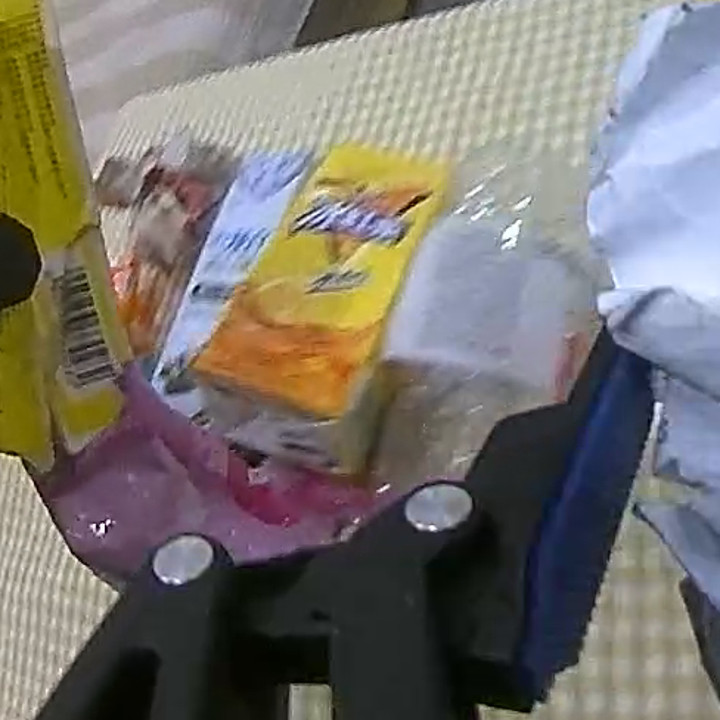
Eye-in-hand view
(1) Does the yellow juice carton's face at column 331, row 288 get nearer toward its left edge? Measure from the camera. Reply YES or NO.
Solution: NO
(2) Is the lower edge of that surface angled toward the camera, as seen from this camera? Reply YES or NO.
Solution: YES
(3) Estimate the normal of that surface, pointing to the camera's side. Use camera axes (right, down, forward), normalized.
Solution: (-0.13, -0.63, -0.76)
